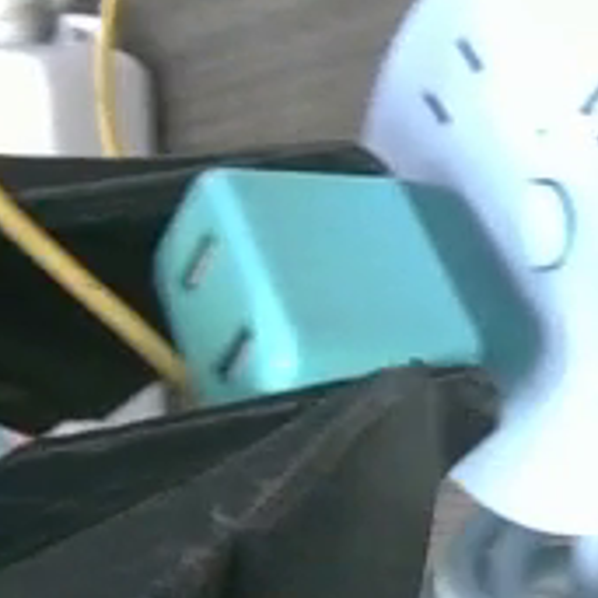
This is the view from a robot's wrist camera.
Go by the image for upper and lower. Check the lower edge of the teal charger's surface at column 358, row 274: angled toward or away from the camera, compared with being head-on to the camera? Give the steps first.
Normal (right, down, forward): [0.30, -0.66, -0.69]
Result: Toward the camera
